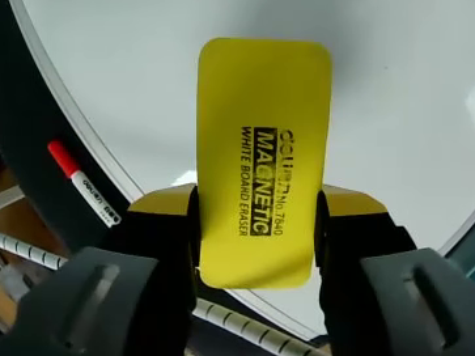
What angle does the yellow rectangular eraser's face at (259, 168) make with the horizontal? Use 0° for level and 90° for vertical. 1°
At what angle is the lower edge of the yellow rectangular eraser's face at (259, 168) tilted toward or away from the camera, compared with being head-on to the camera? 18° away from the camera
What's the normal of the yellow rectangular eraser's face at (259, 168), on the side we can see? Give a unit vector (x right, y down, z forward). (-0.08, 0.34, -0.94)
